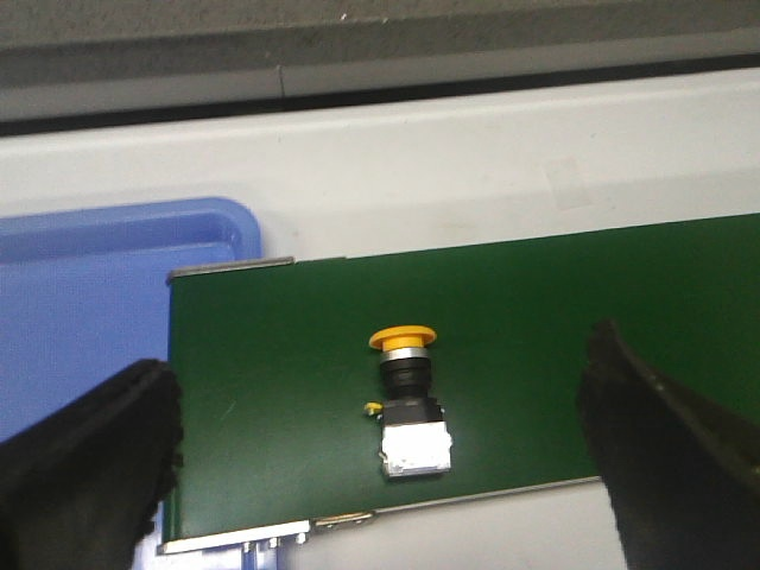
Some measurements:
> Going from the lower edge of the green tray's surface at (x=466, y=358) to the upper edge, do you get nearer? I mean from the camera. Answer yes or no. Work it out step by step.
Normal (right, down, forward): x=0.03, y=-0.40, z=-0.92
Result: no
